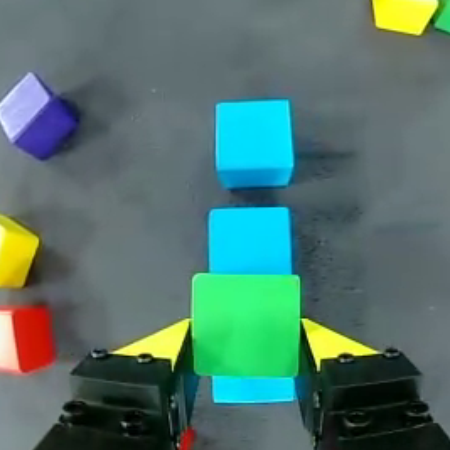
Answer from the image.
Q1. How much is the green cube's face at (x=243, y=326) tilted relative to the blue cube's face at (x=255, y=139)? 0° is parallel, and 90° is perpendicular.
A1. 5°

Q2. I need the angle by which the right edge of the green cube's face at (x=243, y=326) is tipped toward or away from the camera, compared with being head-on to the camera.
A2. 3° toward

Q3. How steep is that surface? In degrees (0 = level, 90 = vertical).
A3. 5°

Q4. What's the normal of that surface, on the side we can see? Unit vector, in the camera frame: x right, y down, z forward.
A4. [-0.09, -0.24, -0.97]

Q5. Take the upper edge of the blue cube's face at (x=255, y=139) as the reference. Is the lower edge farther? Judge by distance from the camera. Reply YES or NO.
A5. NO

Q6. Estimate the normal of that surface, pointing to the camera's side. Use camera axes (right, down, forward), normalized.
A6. [-0.11, -0.15, -0.98]

